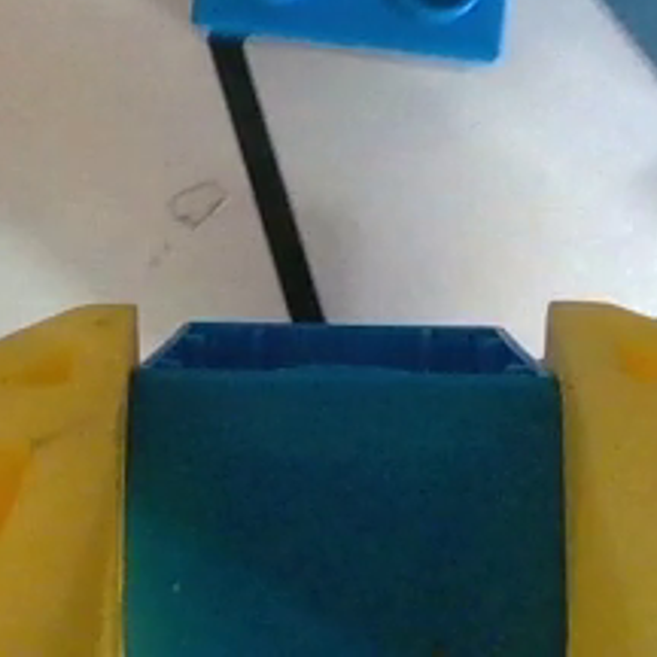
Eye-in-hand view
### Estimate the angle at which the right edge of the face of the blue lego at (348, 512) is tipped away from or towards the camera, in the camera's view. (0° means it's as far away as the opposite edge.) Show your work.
Normal (right, down, forward): (-0.01, 0.17, -0.99)
Result: 0°

